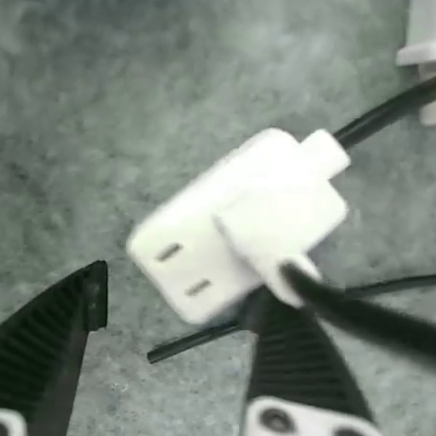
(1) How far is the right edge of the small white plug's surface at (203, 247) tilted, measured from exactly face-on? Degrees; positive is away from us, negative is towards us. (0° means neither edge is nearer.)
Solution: 2
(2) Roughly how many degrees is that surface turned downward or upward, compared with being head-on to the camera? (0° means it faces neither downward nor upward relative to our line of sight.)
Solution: 26 deg downward.
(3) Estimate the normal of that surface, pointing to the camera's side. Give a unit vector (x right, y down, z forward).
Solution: [0.07, 0.38, -0.92]
